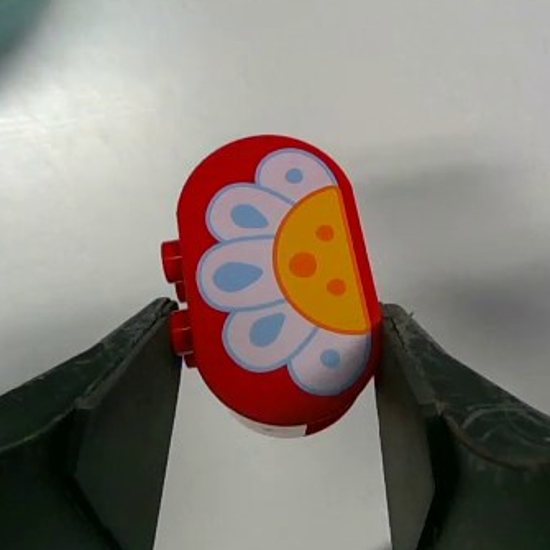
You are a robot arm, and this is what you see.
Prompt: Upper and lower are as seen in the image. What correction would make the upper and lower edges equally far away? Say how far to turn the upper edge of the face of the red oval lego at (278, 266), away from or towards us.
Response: turn it 17 deg towards us

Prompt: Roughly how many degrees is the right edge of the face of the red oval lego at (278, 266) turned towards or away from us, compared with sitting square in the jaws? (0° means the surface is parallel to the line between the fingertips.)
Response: 1 deg away from us

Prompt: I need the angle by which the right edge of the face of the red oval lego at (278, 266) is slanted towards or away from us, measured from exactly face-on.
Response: 2 deg towards us

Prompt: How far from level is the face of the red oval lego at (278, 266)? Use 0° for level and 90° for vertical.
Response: 35 deg

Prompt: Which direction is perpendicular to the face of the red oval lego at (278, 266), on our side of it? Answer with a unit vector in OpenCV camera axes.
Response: x=-0.04, y=-0.28, z=-0.96

